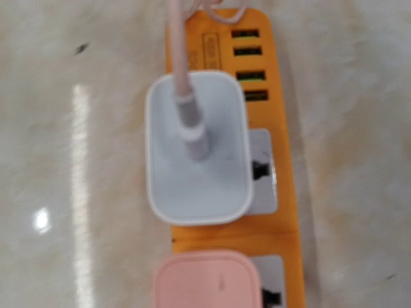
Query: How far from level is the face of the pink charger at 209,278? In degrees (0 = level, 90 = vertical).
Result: 3 degrees
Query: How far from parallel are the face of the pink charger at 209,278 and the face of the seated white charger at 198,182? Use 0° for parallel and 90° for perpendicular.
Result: 4 degrees
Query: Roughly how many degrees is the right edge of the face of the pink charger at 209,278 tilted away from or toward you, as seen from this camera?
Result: 0 degrees
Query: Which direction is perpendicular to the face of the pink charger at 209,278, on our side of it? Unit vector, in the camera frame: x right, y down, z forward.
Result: [-0.02, -0.30, -0.95]
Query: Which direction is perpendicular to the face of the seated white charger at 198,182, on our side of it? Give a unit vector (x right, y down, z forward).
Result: [-0.01, -0.23, -0.97]
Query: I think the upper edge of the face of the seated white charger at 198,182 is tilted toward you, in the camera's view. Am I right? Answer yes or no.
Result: No
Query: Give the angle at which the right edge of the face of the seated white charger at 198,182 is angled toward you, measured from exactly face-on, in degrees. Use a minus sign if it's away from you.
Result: 2
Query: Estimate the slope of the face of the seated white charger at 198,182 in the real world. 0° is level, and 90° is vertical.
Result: 2 degrees
